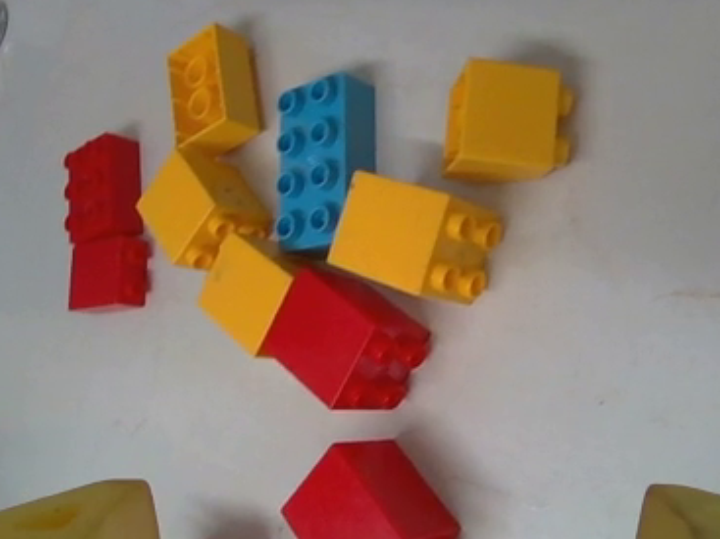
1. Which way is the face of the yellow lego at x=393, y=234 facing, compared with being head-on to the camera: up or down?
Up
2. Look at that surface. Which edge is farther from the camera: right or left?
The left edge
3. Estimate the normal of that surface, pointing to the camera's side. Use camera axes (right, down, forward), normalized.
[-0.61, -0.14, -0.78]
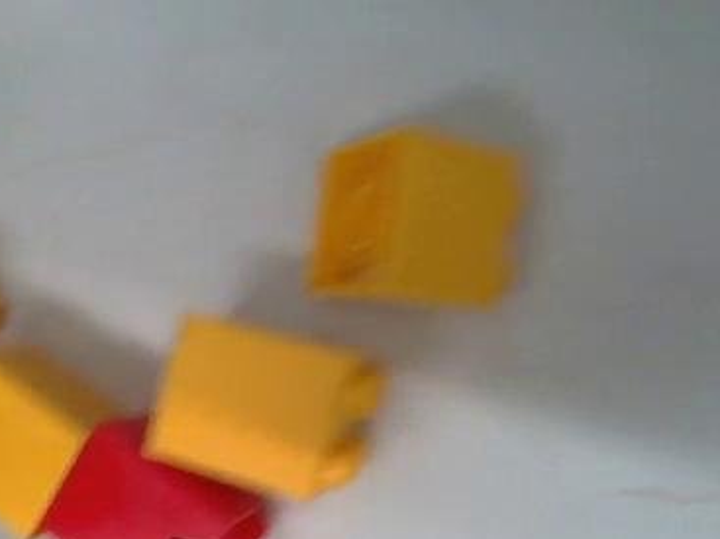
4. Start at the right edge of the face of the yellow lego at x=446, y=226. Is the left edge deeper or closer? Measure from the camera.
Closer
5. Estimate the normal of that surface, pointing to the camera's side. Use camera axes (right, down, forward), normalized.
[0.53, 0.00, -0.85]
